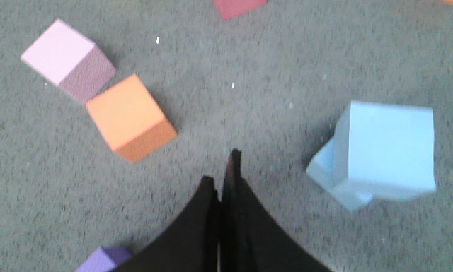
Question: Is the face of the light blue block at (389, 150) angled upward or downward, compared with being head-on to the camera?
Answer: Up.

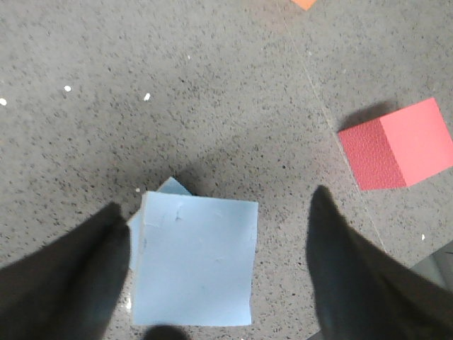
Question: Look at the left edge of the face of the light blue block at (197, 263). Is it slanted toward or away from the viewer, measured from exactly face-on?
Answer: Toward.

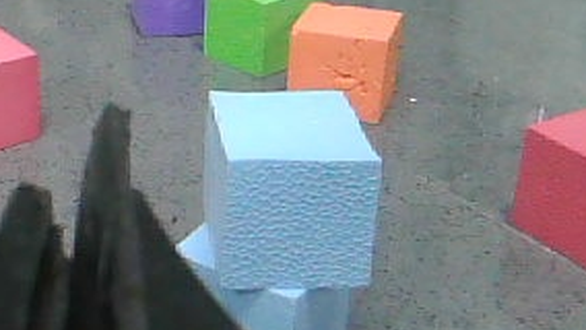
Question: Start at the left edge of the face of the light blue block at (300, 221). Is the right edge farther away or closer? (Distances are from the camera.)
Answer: Farther away.

